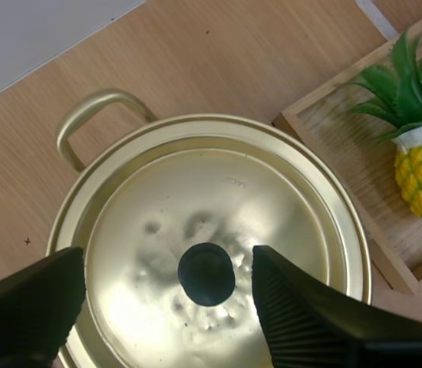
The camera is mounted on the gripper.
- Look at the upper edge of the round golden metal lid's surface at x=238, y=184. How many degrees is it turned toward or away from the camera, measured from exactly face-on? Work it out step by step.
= Normal (right, down, forward): [0.03, -0.14, -0.99]
Result: away from the camera by 8 deg
